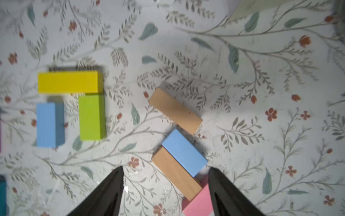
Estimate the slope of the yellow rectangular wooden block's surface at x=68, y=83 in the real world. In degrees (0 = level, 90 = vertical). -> 1 degree
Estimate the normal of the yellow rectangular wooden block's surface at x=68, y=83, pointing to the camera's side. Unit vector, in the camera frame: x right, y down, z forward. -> [-0.01, 0.03, -1.00]
